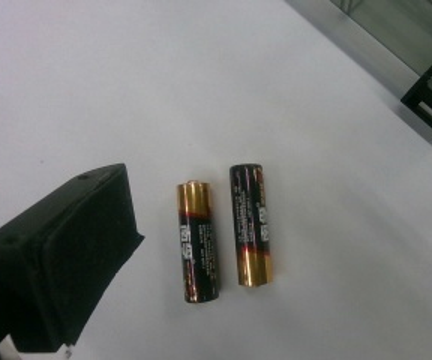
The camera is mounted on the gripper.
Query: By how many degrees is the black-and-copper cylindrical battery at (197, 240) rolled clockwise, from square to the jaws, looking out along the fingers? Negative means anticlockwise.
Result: -7
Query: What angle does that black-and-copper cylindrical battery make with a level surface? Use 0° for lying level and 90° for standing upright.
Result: 0°
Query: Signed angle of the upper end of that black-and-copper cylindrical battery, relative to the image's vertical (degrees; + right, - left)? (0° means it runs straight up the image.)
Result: -5
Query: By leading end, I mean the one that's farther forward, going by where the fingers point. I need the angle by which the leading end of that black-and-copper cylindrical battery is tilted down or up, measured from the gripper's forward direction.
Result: Up by 67°
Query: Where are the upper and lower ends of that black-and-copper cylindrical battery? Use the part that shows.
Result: (192, 181) and (203, 302)
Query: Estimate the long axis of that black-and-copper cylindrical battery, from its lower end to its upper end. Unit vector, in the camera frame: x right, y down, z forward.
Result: x=-0.10, y=-0.99, z=0.11
